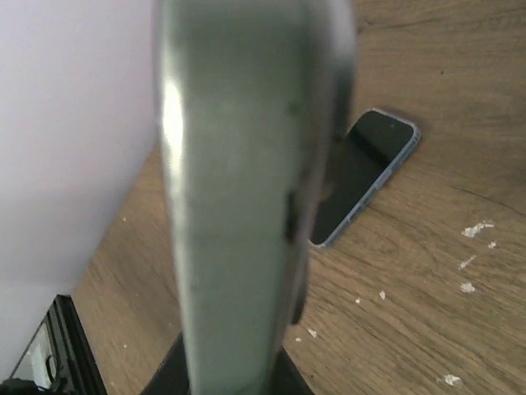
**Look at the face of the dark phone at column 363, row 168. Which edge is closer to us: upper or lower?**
Lower

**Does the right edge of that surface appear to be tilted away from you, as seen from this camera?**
No

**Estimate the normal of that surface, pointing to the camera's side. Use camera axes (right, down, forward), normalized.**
(-0.65, -0.40, -0.65)

